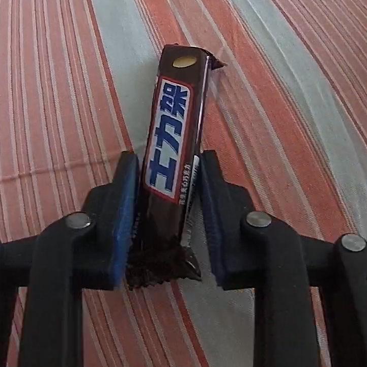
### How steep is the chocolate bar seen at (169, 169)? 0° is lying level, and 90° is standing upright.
5 degrees

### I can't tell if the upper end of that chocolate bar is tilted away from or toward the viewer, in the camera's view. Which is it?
away from the viewer

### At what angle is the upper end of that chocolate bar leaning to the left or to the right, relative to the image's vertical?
to the right by 7 degrees

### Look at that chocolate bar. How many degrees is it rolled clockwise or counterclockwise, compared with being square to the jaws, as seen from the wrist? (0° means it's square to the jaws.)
clockwise by 9 degrees

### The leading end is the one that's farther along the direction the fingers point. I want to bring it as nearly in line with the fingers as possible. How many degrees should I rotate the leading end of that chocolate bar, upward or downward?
turn it downward by 46 degrees

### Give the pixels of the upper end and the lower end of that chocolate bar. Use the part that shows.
(183, 45) and (154, 291)

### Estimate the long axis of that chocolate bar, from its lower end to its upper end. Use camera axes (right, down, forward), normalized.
(0.10, -0.98, 0.17)

